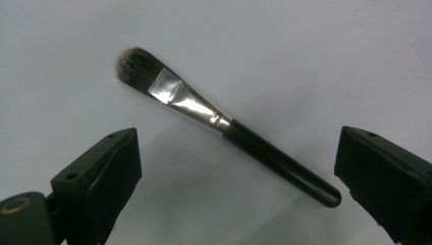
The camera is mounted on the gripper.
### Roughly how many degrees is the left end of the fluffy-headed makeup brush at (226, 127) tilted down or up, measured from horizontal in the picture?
Up by 34°.

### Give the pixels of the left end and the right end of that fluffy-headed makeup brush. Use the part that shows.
(119, 56) and (339, 202)

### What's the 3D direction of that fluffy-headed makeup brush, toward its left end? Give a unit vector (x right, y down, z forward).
x=-0.83, y=-0.55, z=0.02

